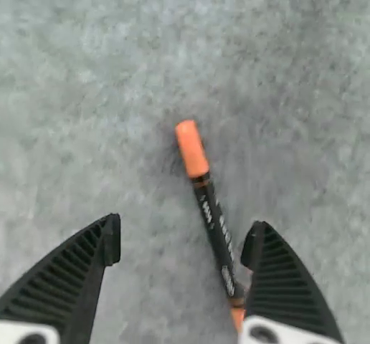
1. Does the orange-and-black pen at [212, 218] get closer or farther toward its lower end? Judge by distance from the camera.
farther
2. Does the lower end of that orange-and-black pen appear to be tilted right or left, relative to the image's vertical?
right
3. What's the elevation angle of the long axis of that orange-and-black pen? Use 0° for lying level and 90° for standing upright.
1 degree
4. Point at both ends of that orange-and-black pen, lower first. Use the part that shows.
[244, 330] and [184, 121]
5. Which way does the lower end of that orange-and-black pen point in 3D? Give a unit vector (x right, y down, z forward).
(0.28, 0.93, 0.24)
